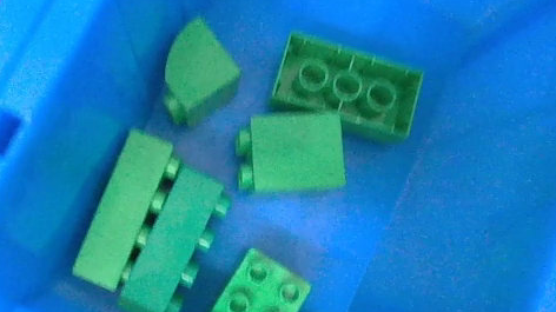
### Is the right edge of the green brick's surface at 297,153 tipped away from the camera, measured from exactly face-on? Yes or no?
Yes

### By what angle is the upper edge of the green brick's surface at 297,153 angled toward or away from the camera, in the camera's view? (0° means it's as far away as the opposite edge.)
Away by 10 degrees

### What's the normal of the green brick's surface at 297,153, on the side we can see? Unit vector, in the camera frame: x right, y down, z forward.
(0.16, -0.17, -0.97)

